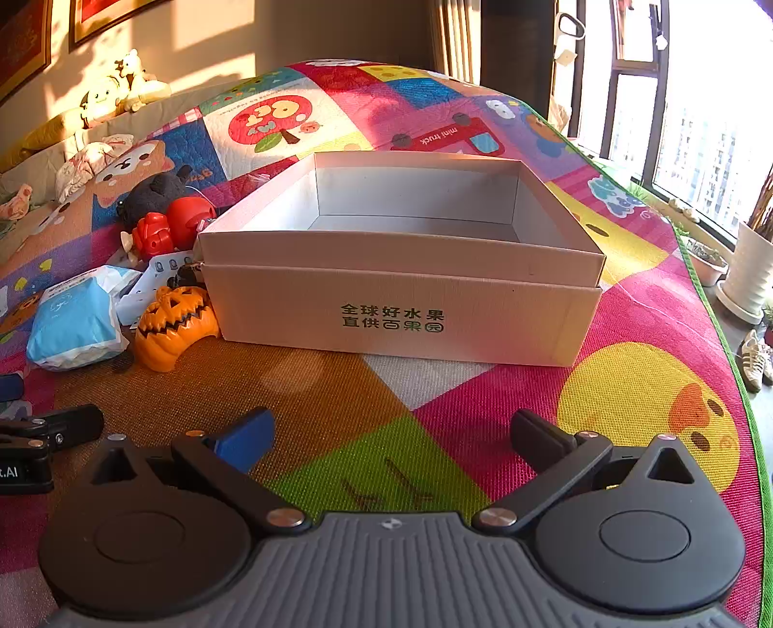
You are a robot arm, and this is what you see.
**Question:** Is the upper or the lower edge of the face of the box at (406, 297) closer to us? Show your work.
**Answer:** Normal (right, down, forward): x=-0.13, y=0.52, z=-0.84
Result: The upper edge

